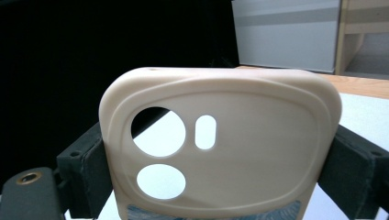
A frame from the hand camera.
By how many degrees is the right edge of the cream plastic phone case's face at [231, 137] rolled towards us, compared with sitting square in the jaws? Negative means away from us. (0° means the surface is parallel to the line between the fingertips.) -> 0
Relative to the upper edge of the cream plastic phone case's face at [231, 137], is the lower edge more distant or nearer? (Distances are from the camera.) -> more distant
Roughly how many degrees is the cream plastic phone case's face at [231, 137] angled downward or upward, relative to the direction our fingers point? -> down by 3°
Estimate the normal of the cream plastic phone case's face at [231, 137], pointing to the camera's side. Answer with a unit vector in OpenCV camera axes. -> x=0.00, y=0.37, z=-0.93
